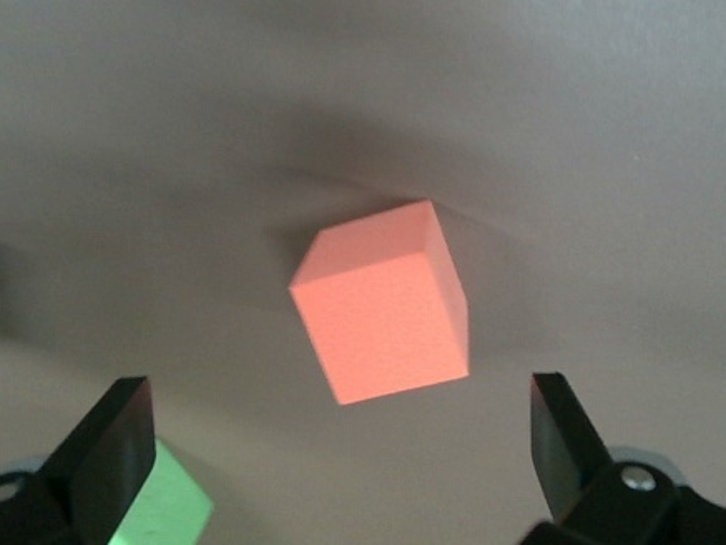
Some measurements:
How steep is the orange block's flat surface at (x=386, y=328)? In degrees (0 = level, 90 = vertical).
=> 1 deg.
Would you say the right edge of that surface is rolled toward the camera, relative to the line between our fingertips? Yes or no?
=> Yes.
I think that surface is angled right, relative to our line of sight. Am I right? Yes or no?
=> No.
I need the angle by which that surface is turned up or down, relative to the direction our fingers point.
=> Down by 9 deg.
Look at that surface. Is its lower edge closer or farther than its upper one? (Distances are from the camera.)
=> Farther.
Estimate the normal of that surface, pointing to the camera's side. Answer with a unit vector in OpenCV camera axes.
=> x=-0.16, y=0.45, z=-0.88
